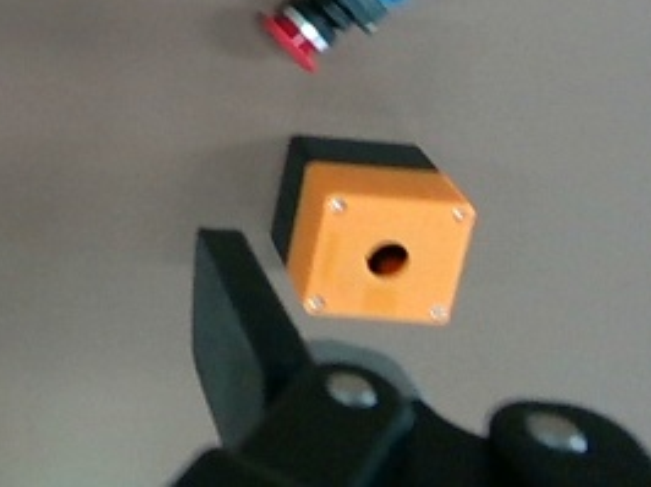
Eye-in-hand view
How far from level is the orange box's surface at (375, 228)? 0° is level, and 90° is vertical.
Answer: 2°.
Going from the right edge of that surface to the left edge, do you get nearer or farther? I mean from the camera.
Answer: Nearer.
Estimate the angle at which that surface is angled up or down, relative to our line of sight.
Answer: 33° down.
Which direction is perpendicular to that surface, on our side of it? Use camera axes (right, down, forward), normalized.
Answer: (0.27, 0.53, -0.80)
